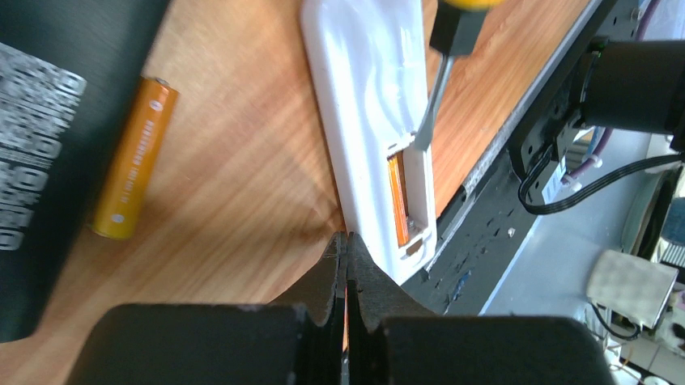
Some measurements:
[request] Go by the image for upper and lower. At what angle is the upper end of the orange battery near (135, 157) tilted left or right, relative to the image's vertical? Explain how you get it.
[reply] Ends: upper (161, 79); lower (109, 237)
Result: 18 degrees right
